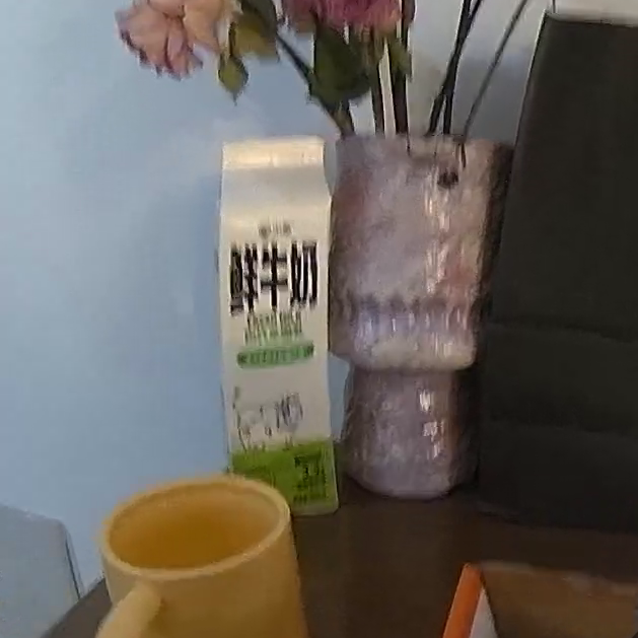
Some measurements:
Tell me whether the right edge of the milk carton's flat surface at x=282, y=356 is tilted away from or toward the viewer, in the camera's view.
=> away
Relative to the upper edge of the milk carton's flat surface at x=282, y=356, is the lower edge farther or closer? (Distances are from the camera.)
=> farther
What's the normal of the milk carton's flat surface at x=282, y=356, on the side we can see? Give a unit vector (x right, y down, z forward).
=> [0.20, 0.18, -0.96]
